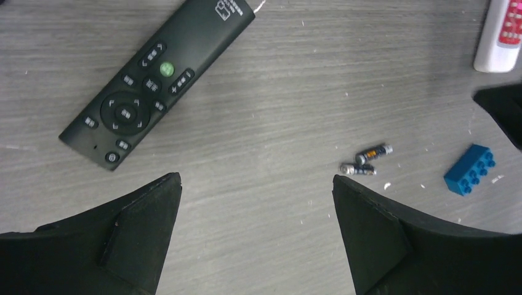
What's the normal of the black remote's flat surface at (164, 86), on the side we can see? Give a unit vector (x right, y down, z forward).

x=0.37, y=0.27, z=-0.89

